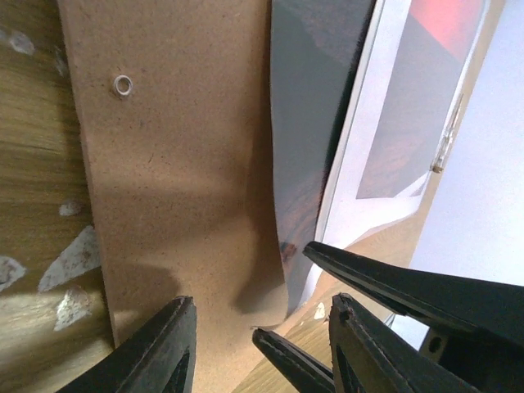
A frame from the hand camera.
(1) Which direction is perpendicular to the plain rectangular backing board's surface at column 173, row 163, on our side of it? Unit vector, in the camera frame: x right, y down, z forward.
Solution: [0.76, 0.30, -0.58]
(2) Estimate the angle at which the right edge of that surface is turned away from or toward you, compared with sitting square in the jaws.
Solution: away from me by 49°
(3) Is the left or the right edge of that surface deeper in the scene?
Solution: the right edge
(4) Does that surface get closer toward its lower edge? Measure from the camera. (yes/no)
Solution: no
